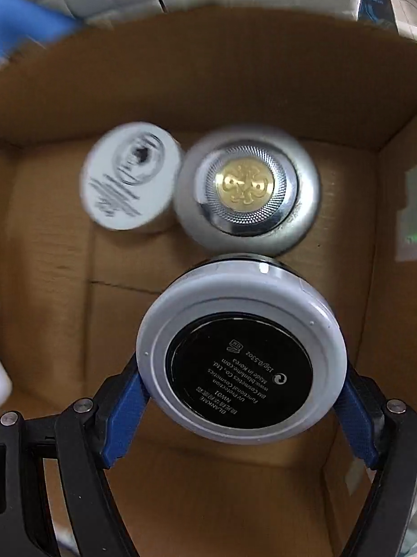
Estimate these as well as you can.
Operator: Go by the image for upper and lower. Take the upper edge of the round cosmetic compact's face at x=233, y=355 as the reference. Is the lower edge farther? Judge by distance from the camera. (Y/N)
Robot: Y
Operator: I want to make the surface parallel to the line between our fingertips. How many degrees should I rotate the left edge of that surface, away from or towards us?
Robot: Turn it towards us by 6°
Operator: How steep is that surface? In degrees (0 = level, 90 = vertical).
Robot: 11°
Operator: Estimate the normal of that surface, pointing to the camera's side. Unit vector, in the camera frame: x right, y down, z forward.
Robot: (-0.20, 0.23, -0.95)
